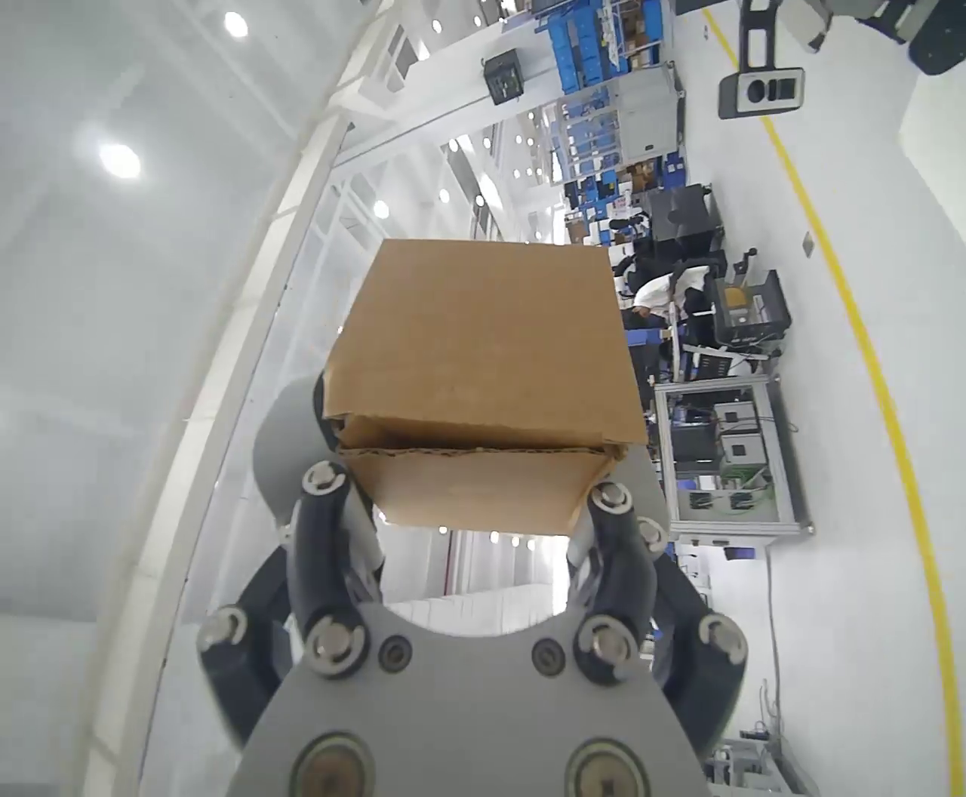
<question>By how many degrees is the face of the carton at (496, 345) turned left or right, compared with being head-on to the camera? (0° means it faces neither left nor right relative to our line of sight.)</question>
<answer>right by 7°</answer>
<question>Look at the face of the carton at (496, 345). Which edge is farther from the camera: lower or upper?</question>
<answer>the upper edge</answer>
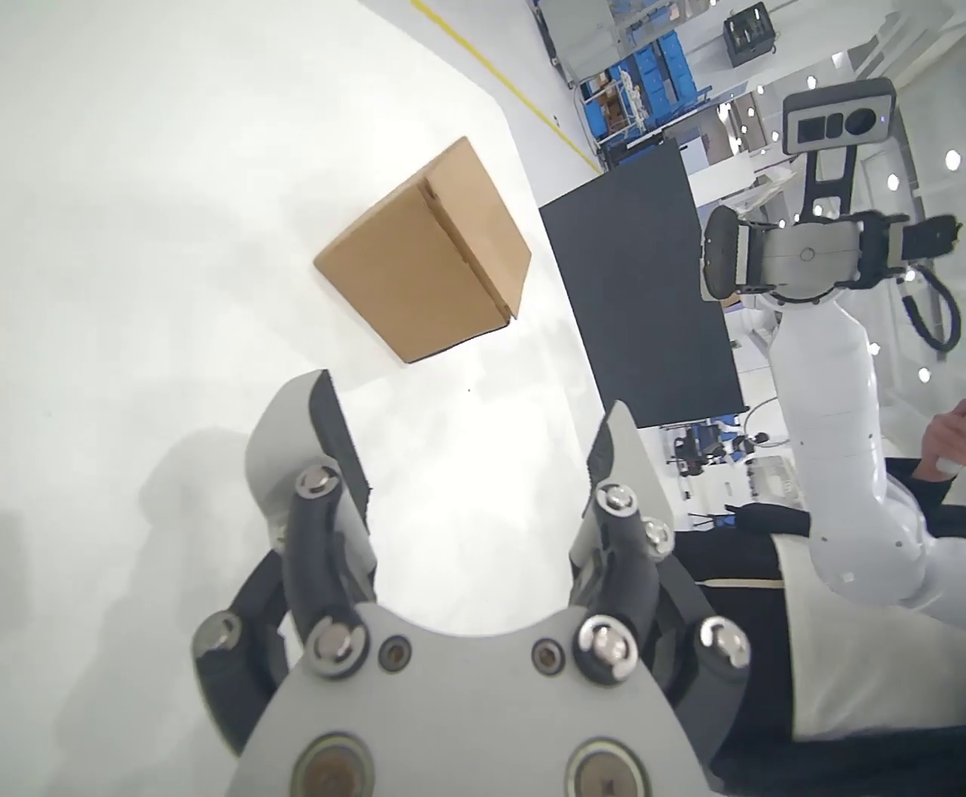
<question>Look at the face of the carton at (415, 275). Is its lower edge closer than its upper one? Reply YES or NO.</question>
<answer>NO</answer>
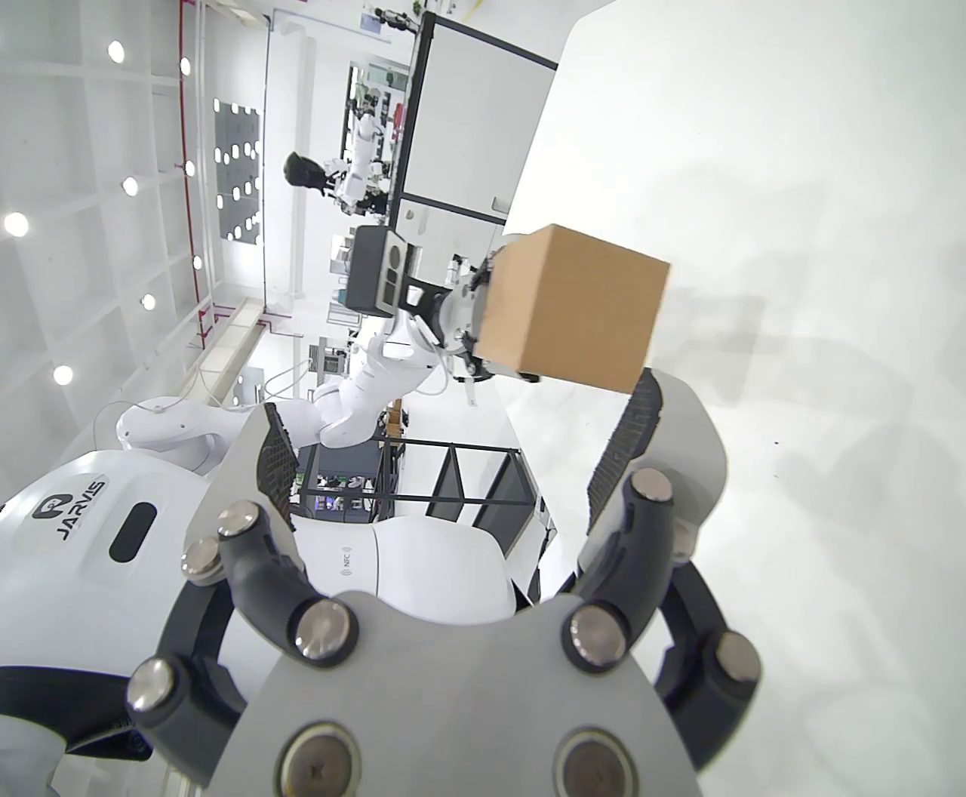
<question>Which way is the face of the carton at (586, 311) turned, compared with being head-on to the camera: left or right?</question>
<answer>right</answer>
